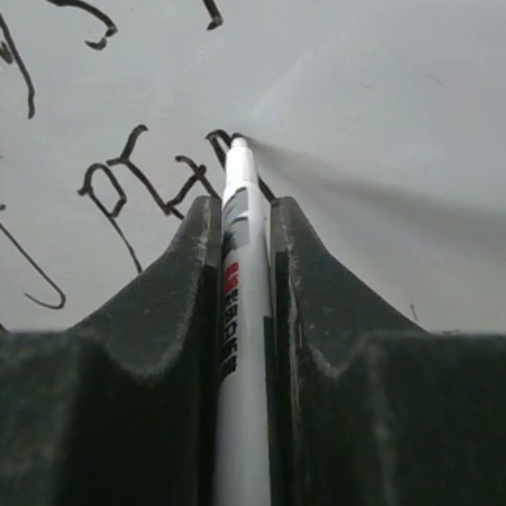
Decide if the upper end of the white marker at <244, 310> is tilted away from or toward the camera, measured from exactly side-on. Away.
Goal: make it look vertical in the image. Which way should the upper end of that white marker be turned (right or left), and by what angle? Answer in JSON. {"turn": "none", "degrees": 0}
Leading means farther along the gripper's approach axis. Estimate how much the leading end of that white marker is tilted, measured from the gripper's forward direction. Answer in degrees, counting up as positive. -26
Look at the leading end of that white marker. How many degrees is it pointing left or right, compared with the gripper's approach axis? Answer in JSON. {"direction": "left", "degrees": 1}
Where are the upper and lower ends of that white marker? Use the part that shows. <243, 136> and <246, 505>
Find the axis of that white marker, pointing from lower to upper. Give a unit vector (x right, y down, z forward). (-0.02, -0.50, 0.87)
